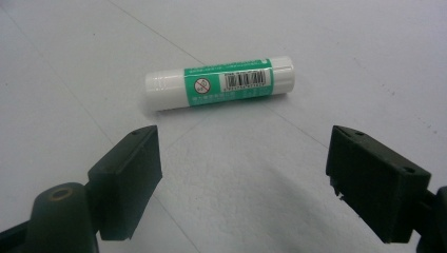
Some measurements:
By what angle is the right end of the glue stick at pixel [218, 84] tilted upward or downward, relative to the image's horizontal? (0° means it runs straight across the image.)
up by 7 degrees
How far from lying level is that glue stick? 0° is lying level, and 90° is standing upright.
0 degrees
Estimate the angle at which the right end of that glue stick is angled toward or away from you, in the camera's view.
away by 3 degrees
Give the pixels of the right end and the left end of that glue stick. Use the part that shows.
[294, 74] and [143, 93]
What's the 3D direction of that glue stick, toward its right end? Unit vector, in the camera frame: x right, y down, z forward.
[0.99, -0.13, 0.04]
